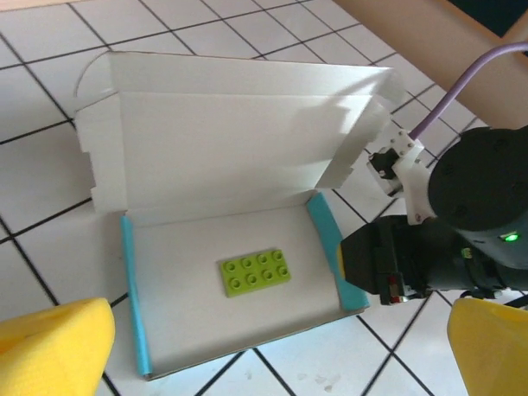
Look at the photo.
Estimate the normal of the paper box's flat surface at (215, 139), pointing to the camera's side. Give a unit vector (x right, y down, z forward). [0.29, 0.82, -0.48]
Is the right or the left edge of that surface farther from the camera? Right
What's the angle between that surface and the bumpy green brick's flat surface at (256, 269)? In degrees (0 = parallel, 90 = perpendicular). 88 deg
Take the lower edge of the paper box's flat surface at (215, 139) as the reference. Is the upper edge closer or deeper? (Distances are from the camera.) Closer
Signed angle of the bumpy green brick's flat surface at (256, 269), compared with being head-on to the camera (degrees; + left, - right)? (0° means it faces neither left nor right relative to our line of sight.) -15
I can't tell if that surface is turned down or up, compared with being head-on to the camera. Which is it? Up
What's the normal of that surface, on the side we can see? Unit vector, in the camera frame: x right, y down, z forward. [0.26, -0.52, -0.81]
